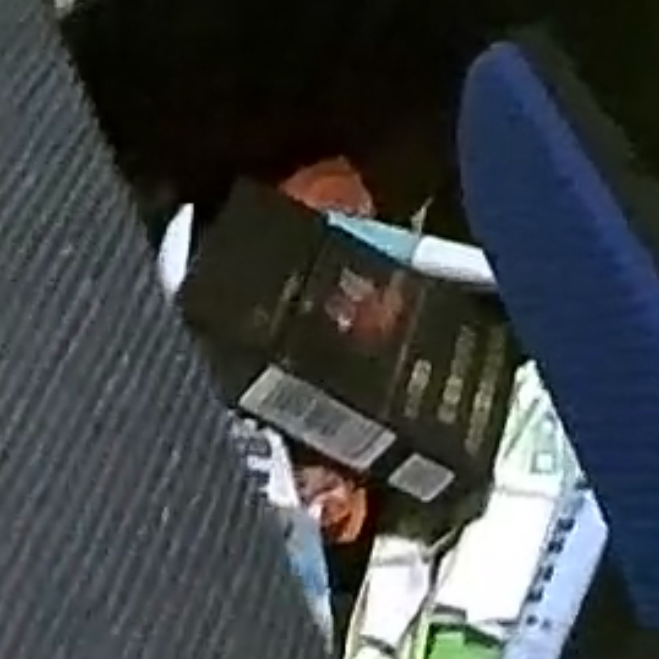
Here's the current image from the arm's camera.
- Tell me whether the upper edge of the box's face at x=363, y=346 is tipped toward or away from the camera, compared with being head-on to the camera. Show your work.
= Normal (right, down, forward): (0.48, -0.53, -0.70)
Result: Away.
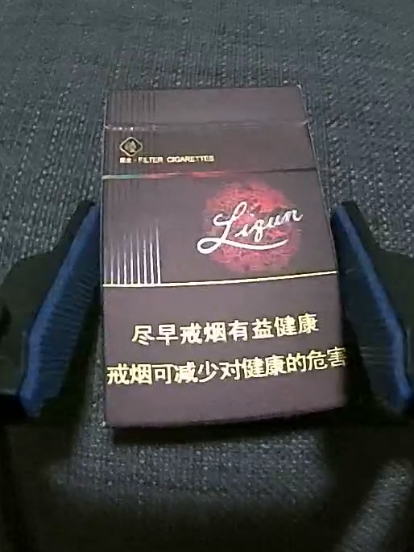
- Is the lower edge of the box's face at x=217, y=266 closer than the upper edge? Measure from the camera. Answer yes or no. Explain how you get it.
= Normal (right, down, forward): (0.04, -0.34, -0.94)
Result: Yes.
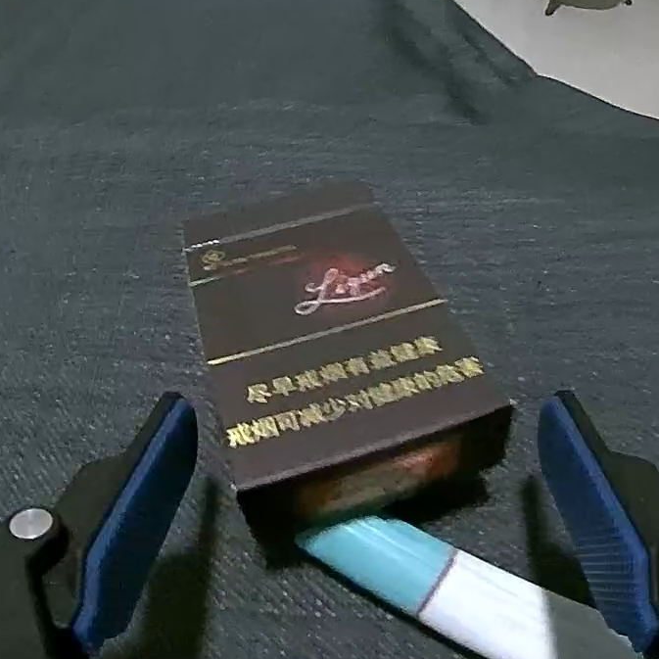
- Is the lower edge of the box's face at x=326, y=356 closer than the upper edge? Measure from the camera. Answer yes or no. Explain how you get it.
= Normal (right, down, forward): (-0.10, -0.69, -0.71)
Result: Yes.
